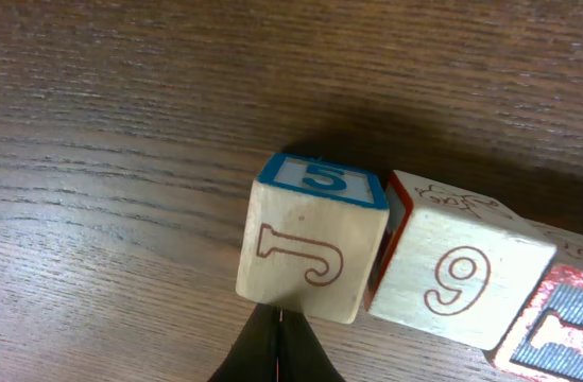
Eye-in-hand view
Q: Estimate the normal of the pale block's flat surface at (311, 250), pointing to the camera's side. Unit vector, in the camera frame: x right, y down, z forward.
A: (-0.10, 0.29, -0.95)
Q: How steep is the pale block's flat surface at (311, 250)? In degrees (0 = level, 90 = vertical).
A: 1 deg
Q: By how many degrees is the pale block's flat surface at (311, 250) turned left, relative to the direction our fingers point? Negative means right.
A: 8
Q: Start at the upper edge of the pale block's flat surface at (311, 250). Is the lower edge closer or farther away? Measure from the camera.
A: farther away
